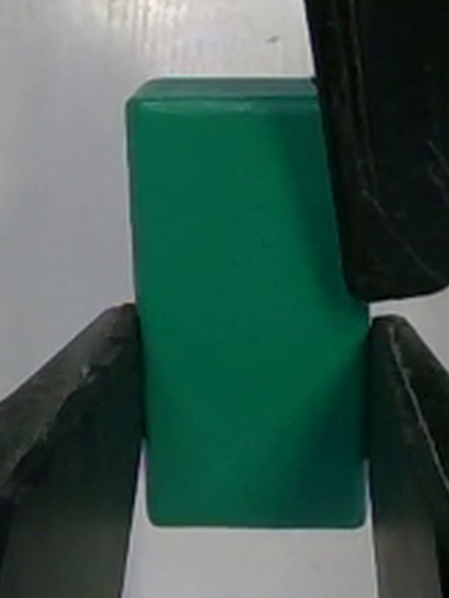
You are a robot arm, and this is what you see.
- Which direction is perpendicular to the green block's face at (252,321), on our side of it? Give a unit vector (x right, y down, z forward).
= [-0.12, 0.37, -0.92]
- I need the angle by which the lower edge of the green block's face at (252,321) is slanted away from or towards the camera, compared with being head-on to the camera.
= 23° away
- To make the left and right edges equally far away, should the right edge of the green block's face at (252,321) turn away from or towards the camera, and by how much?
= turn it 6° away from the camera
